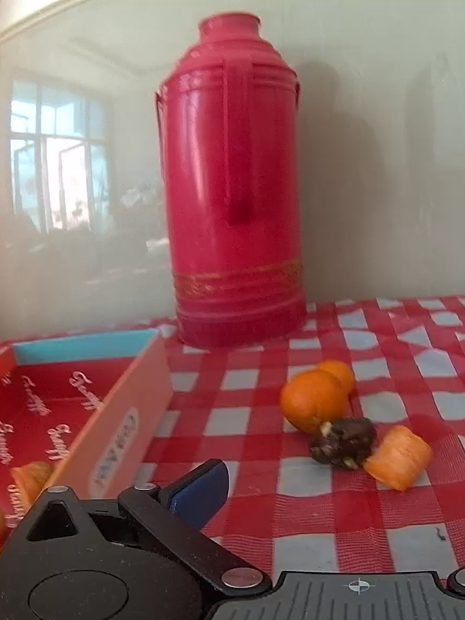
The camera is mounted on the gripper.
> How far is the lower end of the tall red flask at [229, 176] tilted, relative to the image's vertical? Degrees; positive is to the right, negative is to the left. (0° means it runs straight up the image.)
1
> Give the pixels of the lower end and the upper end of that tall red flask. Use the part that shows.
[241, 344] and [233, 12]
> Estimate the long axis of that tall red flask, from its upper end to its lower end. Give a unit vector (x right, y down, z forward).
[0.11, 0.93, 0.34]
